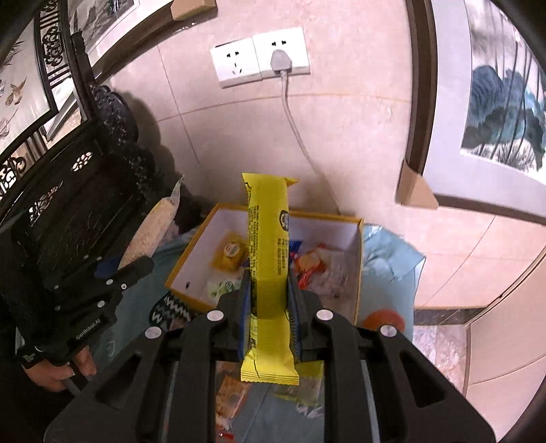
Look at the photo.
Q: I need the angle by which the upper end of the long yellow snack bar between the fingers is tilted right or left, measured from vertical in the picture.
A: 1° left
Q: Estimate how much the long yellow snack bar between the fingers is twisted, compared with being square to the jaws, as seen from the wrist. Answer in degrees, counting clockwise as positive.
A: -1
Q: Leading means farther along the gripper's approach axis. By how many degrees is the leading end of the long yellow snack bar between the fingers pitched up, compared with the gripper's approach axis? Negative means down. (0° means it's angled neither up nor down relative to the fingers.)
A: 64
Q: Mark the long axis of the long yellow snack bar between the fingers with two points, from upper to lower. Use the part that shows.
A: [267, 172] and [270, 386]
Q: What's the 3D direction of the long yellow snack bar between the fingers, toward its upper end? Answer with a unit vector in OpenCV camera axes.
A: x=-0.02, y=-0.98, z=0.21
